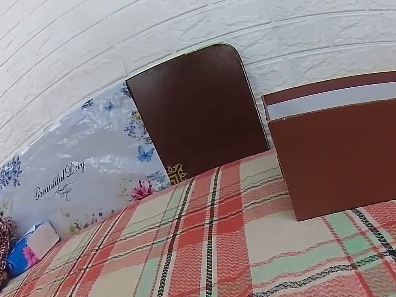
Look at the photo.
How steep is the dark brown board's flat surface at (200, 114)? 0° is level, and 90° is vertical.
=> 86 degrees
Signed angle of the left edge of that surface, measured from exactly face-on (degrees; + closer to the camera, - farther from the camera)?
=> -8
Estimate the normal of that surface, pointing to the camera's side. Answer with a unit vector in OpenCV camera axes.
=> (-0.14, 0.16, -0.98)
